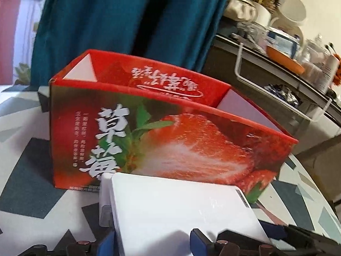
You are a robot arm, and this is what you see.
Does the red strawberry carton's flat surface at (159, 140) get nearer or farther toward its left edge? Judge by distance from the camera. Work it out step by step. Normal (right, down, forward): [0.21, 0.47, -0.86]
Result: nearer
